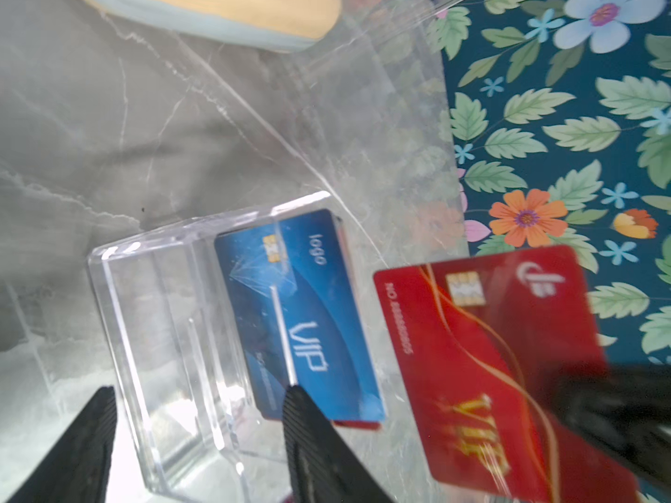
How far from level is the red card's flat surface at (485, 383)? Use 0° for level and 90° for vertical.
77°.

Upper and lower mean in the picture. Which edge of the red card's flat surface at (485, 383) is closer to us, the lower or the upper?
The upper edge.

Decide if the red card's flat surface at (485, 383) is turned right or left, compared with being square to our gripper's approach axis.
Left.

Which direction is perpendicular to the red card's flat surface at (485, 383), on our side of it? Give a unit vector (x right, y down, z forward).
x=-0.24, y=0.30, z=-0.92

